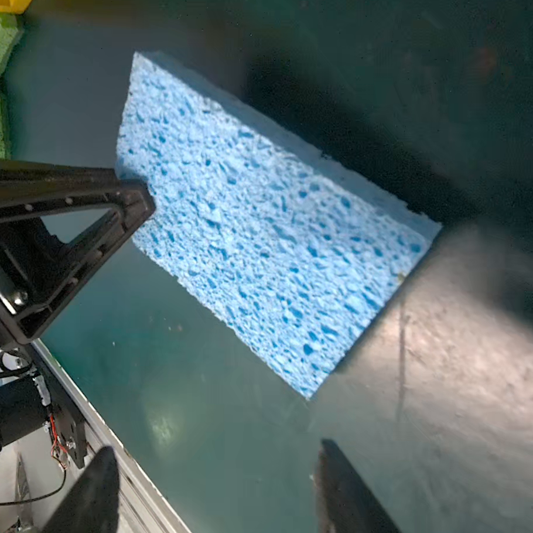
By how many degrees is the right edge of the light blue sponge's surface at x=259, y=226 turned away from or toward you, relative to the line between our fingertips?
Toward by 37°.

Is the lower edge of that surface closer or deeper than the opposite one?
Deeper.

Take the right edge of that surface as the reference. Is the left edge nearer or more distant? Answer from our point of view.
More distant.

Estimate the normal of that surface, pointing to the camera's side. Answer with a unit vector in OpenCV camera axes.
[-0.49, 0.39, -0.78]

